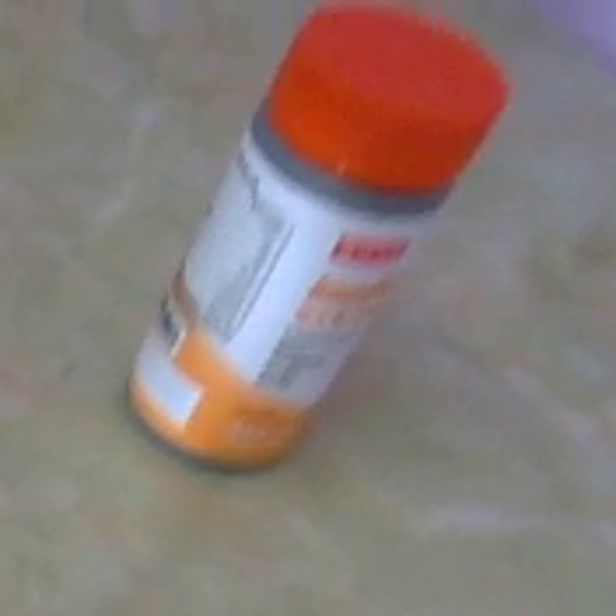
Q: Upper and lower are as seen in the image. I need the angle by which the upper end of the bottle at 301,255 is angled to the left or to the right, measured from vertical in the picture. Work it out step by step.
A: Ends: upper 430,19; lower 191,457
Result: 29 degrees right
